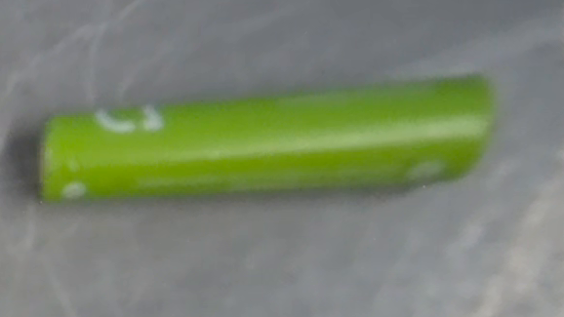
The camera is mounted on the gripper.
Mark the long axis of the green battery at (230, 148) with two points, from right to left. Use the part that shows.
(492, 127) and (39, 163)
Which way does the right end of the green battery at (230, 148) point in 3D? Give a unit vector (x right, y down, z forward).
(0.94, 0.03, 0.33)
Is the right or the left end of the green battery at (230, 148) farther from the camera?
right
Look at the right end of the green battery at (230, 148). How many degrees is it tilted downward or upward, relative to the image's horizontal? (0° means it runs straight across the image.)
up by 4°
